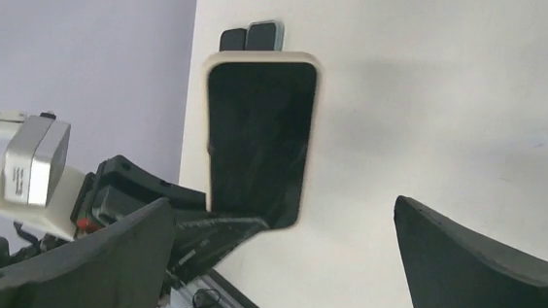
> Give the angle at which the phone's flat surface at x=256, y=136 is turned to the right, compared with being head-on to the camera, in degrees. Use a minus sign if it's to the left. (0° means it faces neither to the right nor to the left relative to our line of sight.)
10
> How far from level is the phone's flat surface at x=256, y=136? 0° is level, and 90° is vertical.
70 degrees
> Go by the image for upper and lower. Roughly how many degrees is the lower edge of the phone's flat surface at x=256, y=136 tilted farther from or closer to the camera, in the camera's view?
33 degrees farther
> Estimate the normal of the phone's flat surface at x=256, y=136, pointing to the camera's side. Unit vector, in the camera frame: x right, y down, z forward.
[0.18, 0.57, -0.80]
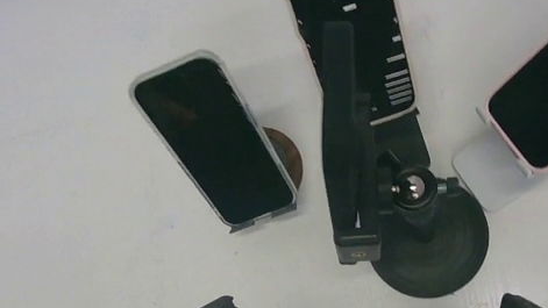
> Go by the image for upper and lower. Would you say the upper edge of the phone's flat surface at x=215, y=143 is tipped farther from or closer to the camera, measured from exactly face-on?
closer
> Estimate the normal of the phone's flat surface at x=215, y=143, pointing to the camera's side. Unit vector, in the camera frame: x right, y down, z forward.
[-0.03, 0.49, -0.87]
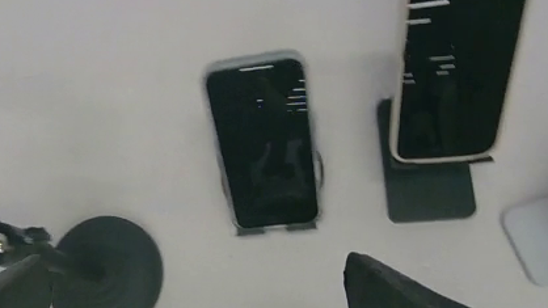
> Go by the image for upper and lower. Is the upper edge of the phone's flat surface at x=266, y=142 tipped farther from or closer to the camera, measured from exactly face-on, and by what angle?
30 degrees closer
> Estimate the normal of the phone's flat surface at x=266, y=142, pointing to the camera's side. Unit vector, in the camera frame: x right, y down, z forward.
[0.02, 0.53, -0.85]
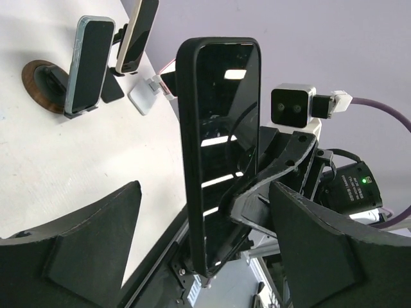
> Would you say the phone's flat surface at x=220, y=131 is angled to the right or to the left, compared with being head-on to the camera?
right
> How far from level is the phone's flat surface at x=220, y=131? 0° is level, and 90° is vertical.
36 degrees
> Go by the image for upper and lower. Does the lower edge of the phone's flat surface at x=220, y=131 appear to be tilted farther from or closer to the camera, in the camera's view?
farther
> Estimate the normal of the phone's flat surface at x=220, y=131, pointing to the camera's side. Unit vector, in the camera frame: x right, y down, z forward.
[0.76, 0.23, -0.61]
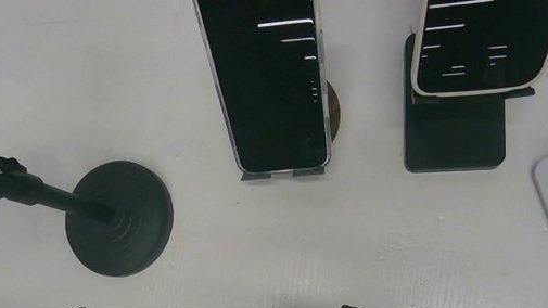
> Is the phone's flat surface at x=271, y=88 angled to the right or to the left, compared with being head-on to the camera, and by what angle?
7 degrees left
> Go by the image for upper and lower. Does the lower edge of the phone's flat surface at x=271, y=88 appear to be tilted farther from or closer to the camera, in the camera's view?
farther
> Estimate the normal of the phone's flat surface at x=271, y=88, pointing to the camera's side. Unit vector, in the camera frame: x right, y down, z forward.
[-0.11, 0.55, -0.83]
